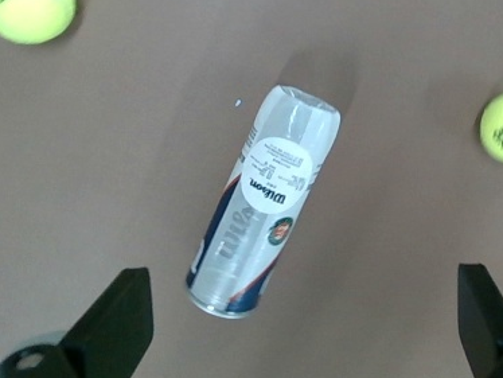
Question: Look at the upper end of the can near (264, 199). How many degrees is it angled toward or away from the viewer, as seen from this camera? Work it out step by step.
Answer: Ends: upper (310, 95); lower (213, 314)
Axis, lower to upper (right, down, forward): (0.38, -0.87, -0.32)
Result: 20 degrees toward the viewer.

